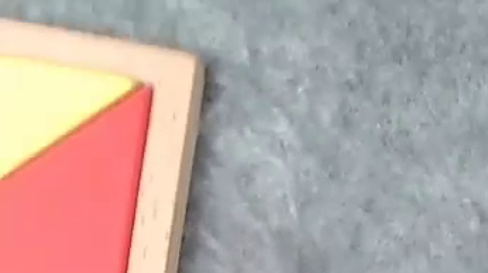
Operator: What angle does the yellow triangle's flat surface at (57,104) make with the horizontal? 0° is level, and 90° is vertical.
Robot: 2°
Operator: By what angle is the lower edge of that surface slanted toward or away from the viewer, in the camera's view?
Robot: 20° toward the viewer
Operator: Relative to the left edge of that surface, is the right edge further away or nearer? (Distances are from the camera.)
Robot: Nearer
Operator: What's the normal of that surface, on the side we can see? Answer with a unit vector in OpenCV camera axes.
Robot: (-0.22, -0.29, -0.93)
